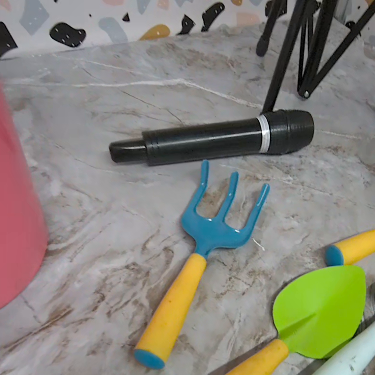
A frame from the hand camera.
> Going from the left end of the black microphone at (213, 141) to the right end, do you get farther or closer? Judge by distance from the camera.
farther
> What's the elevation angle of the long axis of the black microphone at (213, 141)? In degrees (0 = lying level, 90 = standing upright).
5 degrees
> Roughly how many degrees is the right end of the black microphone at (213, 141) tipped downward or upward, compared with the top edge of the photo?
up by 8 degrees
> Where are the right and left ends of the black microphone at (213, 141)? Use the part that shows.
(313, 126) and (110, 156)
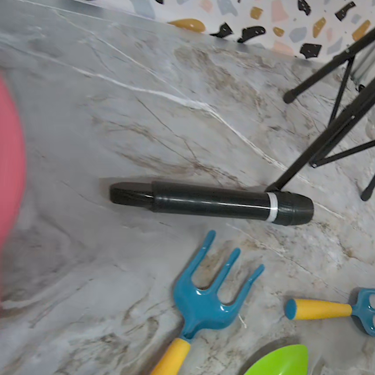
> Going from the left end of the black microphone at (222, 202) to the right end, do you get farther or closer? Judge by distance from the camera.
farther
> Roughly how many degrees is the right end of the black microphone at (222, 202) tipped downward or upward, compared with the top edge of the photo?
down by 6 degrees
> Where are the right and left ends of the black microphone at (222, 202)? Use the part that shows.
(313, 212) and (109, 191)
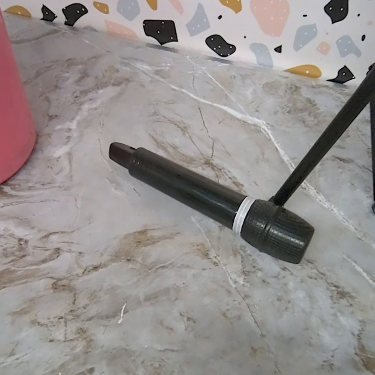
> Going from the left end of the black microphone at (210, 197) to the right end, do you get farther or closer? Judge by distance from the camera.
closer
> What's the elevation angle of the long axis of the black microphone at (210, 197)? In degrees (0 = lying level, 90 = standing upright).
5 degrees
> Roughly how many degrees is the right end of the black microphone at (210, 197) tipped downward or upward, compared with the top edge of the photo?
down by 27 degrees
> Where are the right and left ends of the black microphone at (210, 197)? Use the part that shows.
(307, 248) and (109, 146)
